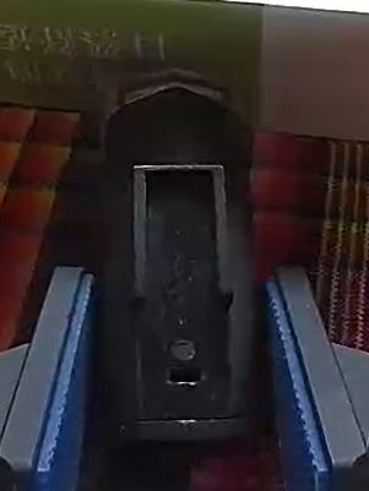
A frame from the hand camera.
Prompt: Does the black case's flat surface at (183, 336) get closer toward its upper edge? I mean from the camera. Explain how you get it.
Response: Normal (right, down, forward): (0.02, -0.32, -0.95)
Result: no

